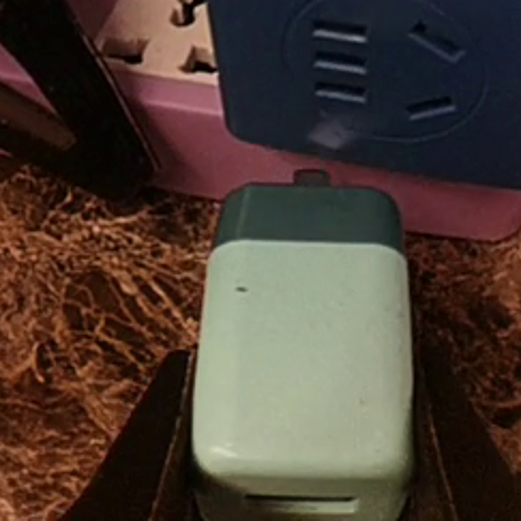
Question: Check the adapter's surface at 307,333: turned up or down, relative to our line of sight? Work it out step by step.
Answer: Normal (right, down, forward): [-0.03, -0.61, -0.79]
Result: Up.

